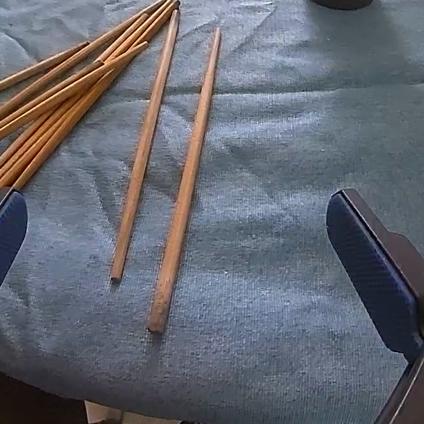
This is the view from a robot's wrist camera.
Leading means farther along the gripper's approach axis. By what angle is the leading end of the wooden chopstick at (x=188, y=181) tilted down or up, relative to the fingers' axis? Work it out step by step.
Ends: upper (x=218, y=28); lower (x=154, y=332)
Axis, lower to upper (right, down, forward): x=0.14, y=-0.89, z=0.44
Fingers: x=-0.09, y=-0.55, z=0.83
Result: 31 degrees up
